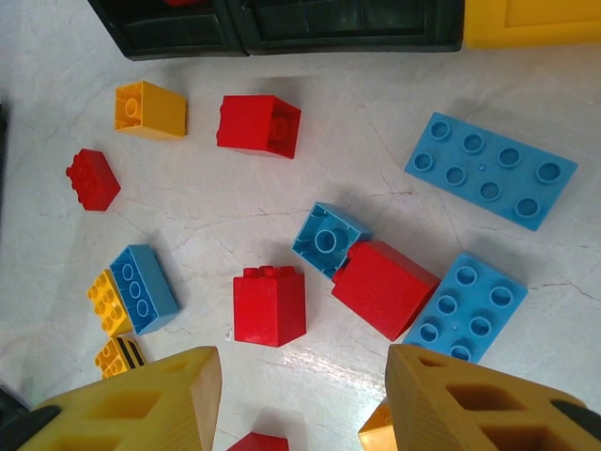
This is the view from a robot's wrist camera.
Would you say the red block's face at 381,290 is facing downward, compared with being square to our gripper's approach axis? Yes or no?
No.
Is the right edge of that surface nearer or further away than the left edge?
Nearer.
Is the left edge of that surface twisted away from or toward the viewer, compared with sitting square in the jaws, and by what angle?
30° away from the viewer.
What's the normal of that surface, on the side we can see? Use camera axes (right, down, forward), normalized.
[-0.51, -0.02, -0.86]
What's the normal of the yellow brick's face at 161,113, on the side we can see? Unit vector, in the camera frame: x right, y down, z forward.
[0.87, 0.06, -0.48]
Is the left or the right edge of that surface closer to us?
The left edge.
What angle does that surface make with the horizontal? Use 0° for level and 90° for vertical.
89°.
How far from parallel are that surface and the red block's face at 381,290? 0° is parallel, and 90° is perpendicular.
88°.
